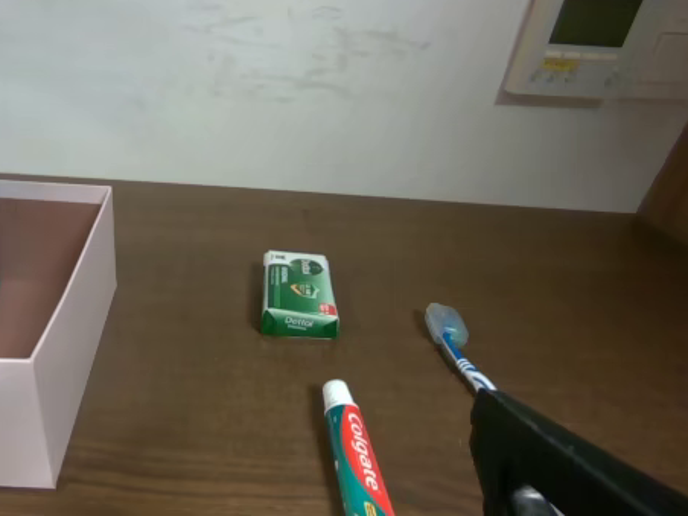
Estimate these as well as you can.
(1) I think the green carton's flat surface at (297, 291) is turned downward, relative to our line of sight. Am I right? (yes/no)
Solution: No
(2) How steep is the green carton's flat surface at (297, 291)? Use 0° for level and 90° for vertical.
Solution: 3 deg
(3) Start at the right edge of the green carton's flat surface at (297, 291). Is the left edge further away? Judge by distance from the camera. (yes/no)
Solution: No
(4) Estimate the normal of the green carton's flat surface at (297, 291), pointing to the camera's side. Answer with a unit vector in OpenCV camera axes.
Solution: x=0.17, y=-0.83, z=-0.53
